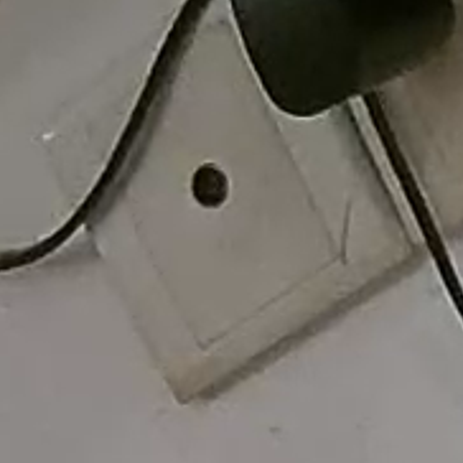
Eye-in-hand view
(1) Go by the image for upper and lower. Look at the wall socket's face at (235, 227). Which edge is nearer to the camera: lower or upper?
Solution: the upper edge
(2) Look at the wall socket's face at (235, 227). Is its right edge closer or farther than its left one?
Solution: closer
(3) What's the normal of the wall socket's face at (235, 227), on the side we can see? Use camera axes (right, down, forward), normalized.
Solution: x=-0.48, y=0.33, z=-0.81
